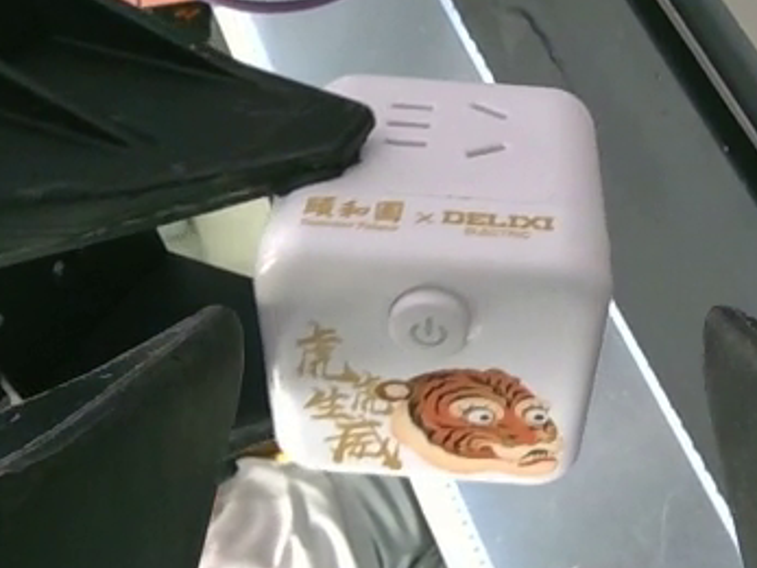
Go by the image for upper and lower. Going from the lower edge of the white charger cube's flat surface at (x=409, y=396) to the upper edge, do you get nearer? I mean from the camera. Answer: yes
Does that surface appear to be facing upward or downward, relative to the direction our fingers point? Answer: upward
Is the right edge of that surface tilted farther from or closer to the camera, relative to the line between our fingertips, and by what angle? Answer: closer to the camera by 3 degrees
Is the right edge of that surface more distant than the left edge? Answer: no
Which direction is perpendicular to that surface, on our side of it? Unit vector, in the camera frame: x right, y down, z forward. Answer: [-0.14, 0.64, -0.76]
